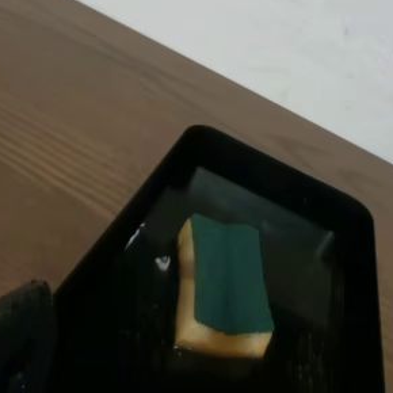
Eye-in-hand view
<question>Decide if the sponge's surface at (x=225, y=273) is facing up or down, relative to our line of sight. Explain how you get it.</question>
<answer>Normal (right, down, forward): [0.30, -0.68, -0.66]
Result: Up.</answer>
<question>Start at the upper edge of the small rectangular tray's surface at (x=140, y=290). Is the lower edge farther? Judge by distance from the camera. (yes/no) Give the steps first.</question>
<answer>Normal (right, down, forward): [0.33, -0.71, -0.62]
Result: No.</answer>
